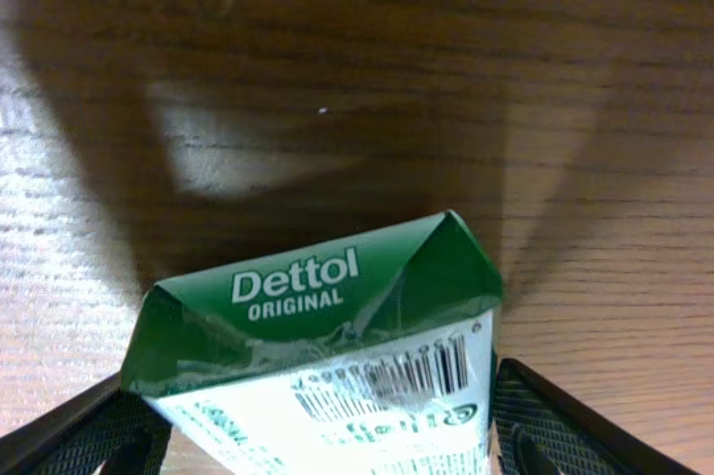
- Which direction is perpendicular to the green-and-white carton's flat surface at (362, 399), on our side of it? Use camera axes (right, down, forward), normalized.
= (0.16, 0.65, -0.74)
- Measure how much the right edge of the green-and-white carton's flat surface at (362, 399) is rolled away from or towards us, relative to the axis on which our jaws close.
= 7 degrees away from us.
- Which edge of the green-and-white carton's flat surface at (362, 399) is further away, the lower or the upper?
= The lower edge.
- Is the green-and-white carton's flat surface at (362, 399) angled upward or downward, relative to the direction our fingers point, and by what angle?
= 16 degrees downward.
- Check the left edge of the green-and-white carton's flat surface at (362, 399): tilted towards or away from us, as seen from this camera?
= Towards us.
